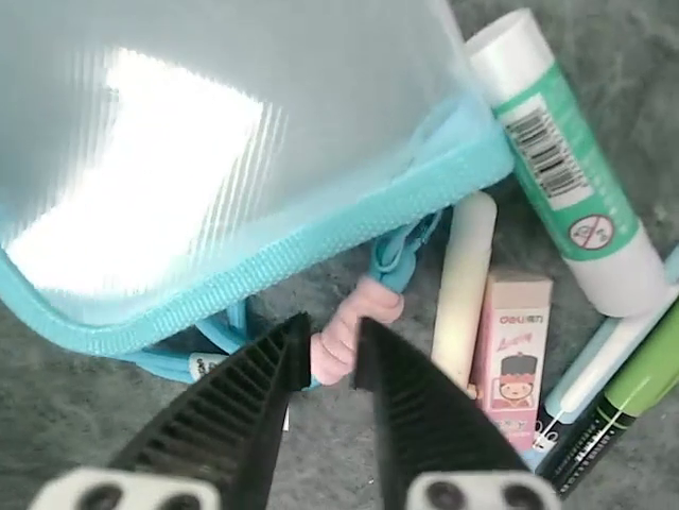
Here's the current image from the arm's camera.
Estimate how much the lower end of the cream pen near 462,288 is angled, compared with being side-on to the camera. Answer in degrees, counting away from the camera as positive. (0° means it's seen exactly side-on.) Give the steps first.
Ends: lower 446,385; upper 478,192
Axis, upper to lower (right, down, forward): (-0.07, 0.94, 0.32)
Result: 22
